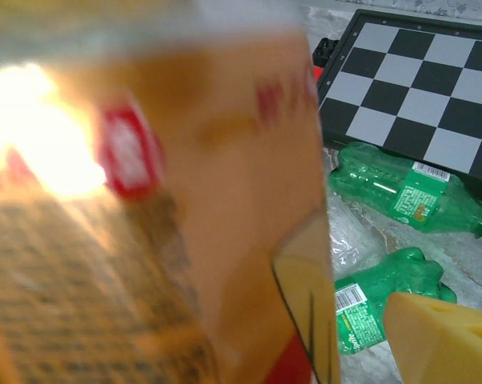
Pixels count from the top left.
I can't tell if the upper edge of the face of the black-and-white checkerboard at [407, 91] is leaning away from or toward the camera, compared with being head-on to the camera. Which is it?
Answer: Away.
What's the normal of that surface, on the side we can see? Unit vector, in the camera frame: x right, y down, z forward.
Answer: (-0.23, -0.37, -0.90)
